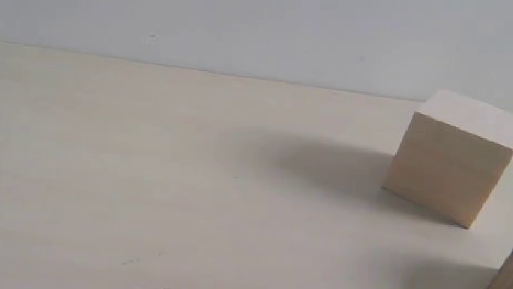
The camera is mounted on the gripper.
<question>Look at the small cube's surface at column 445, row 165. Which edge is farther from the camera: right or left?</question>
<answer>Left</answer>
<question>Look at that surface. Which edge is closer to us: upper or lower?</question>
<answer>Upper</answer>
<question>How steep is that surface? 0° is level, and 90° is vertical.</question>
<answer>85°</answer>
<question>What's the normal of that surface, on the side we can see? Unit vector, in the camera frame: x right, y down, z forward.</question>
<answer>(-0.57, 0.38, -0.73)</answer>
